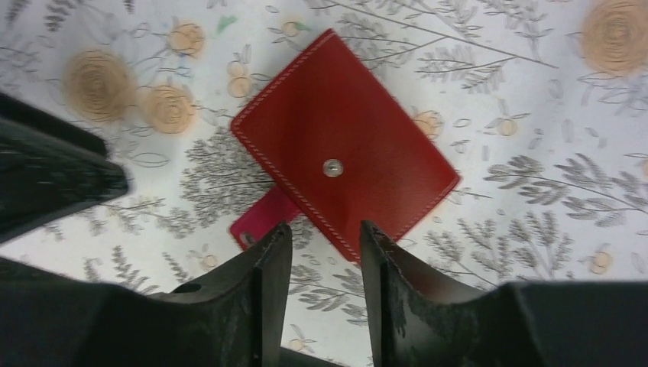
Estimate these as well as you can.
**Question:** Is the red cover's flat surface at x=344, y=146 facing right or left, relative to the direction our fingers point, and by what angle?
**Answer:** Right by 3 deg

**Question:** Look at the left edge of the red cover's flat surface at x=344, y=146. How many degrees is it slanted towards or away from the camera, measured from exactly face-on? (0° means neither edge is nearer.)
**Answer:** Towards the camera by 5 deg

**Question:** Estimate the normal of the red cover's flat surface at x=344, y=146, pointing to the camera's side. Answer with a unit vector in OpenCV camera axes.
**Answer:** [0.02, 0.07, -1.00]

